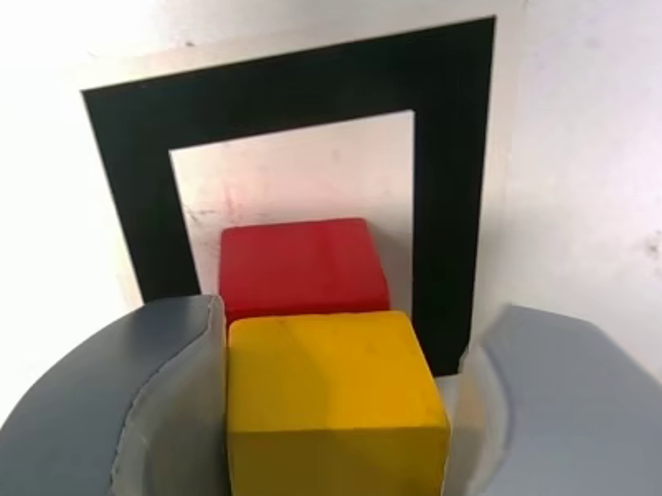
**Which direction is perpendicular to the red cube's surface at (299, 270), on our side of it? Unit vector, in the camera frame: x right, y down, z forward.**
x=-0.02, y=-0.86, z=-0.51

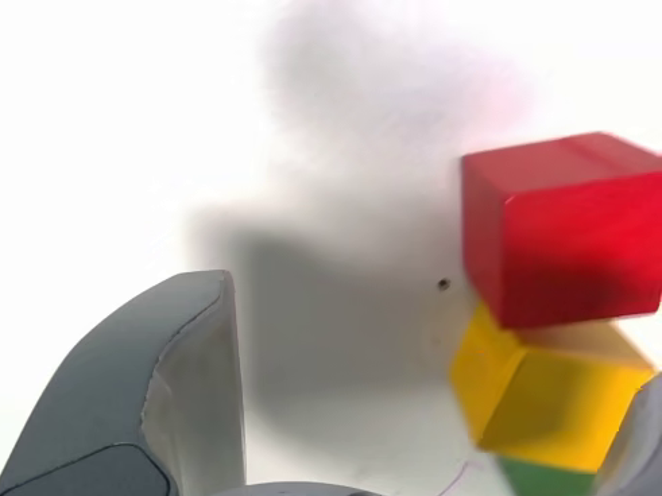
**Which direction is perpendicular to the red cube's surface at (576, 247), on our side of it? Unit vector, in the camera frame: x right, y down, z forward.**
x=0.05, y=0.41, z=-0.91

